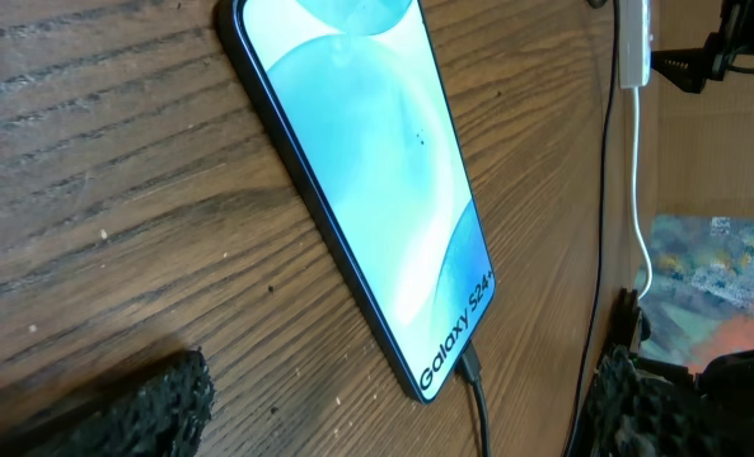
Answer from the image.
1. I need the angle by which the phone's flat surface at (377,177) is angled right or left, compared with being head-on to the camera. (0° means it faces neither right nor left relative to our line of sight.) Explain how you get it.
Normal (right, down, forward): [0.74, 0.09, -0.67]
Result: 48 deg right
